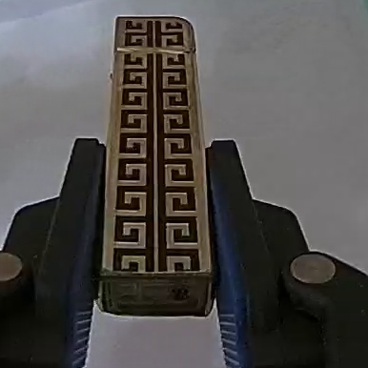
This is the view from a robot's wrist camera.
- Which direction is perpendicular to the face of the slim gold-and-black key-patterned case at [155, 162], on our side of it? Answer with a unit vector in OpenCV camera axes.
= x=0.02, y=-0.69, z=-0.72
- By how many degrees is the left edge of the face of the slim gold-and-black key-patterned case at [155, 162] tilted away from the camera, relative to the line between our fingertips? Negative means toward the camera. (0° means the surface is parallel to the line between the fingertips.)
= 1
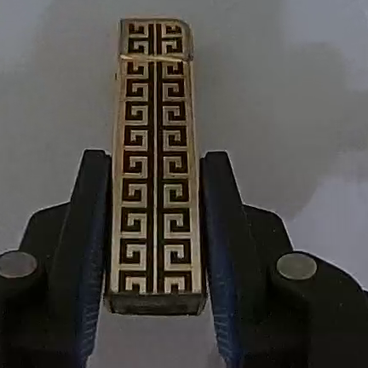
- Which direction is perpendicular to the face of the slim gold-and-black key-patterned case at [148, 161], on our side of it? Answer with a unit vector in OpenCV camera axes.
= x=0.01, y=-0.55, z=-0.83
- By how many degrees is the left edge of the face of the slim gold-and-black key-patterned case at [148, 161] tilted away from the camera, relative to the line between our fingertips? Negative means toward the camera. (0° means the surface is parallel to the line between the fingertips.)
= 3
